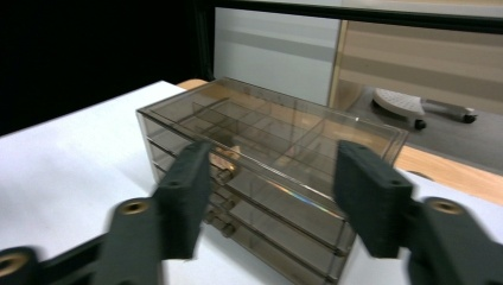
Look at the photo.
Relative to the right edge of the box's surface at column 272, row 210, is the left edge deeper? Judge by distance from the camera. yes
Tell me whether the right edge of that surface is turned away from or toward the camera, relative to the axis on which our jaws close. toward
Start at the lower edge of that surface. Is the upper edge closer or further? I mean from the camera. closer
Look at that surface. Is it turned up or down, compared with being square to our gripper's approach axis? down
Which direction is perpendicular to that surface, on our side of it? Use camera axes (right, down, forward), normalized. (-0.63, 0.41, -0.66)
